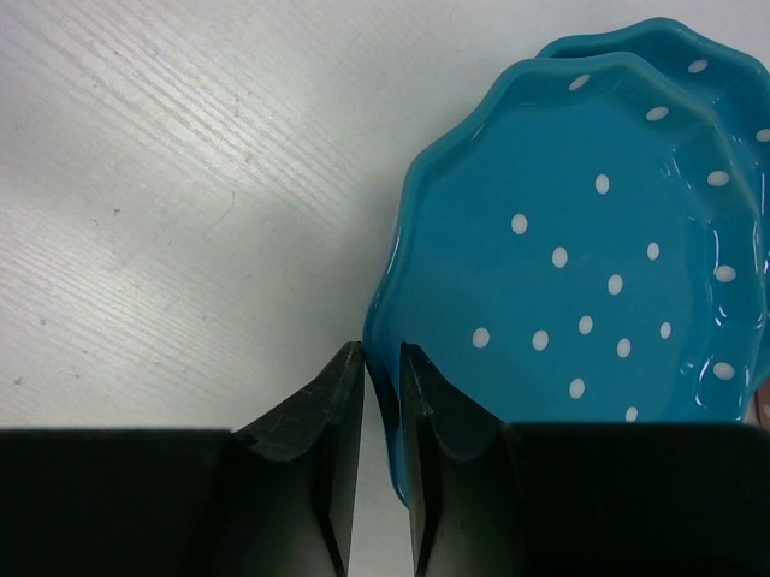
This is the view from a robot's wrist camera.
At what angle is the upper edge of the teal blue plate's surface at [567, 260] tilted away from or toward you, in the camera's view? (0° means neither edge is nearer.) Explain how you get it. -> Normal (right, down, forward): x=0.36, y=0.12, z=-0.93
Result: toward me by 5°
